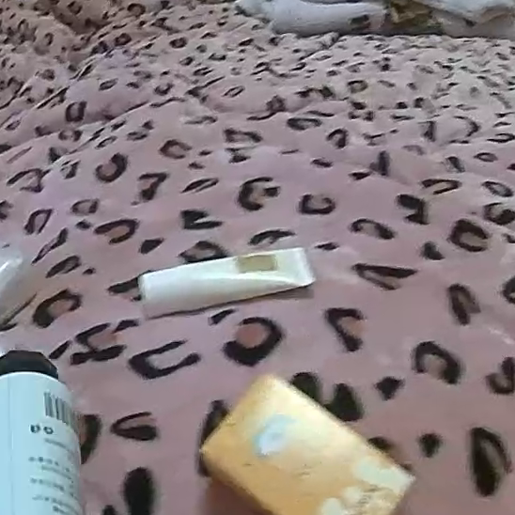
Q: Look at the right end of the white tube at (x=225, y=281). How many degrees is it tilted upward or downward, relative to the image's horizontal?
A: 10 degrees upward
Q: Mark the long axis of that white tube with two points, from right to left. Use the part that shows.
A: (x=311, y=266) and (x=139, y=297)
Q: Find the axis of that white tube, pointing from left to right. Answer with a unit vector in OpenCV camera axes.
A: (0.98, -0.19, 0.02)
